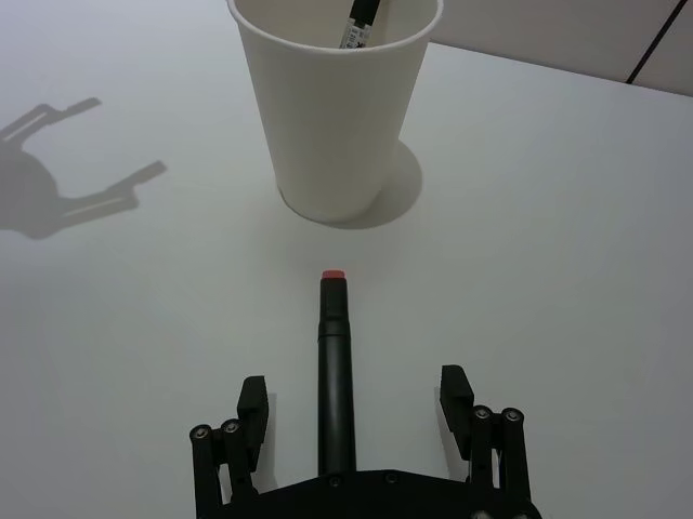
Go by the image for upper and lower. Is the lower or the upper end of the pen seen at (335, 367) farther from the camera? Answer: upper
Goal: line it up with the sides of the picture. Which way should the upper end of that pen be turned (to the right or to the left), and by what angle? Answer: turn it 1 deg right
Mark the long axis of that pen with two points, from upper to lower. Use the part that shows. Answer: (333, 270) and (336, 473)
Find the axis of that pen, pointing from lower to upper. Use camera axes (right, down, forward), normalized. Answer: [-0.03, -0.84, 0.54]
